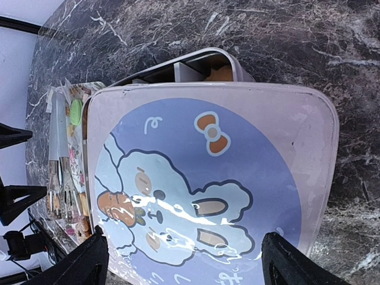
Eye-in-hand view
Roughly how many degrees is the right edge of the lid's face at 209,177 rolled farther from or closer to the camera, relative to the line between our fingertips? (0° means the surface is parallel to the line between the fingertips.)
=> 27 degrees closer
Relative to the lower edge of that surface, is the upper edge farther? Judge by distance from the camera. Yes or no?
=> no
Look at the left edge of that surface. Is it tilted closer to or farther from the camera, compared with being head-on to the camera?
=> farther
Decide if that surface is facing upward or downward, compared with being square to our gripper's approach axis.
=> up
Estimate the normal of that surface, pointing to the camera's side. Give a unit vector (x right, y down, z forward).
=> x=-0.43, y=0.07, z=-0.90
